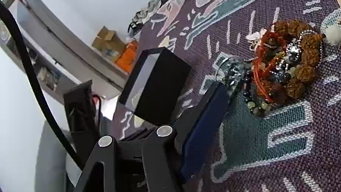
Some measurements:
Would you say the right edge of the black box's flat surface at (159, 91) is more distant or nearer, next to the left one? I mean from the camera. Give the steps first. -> Normal (right, down, forward): [0.46, 0.09, -0.88]
Result: More distant.
